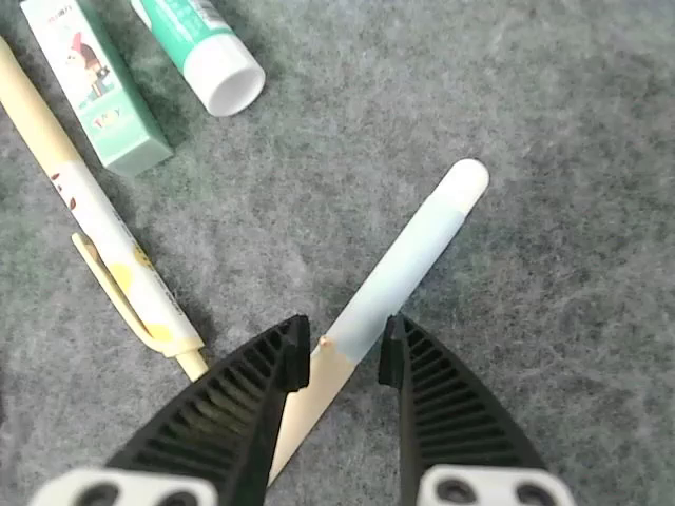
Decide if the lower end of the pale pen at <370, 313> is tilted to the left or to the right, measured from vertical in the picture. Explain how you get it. Ends: lower <257, 477>; upper <477, 160>
Result: left
